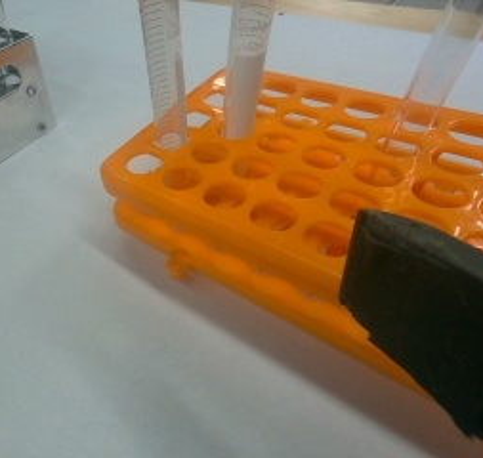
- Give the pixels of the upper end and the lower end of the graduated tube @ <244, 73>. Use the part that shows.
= <251, 0> and <236, 138>
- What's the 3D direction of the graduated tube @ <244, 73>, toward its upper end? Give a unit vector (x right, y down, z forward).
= [0.10, -0.69, -0.71]
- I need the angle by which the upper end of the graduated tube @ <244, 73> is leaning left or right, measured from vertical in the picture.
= Right by 6°
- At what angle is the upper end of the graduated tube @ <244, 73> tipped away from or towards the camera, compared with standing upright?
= Away by 1°
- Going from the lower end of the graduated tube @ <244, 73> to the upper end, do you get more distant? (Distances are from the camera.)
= Nope
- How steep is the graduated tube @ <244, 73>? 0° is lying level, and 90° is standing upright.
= 87°
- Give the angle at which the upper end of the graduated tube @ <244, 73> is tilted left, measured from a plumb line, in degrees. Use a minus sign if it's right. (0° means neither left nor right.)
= -3
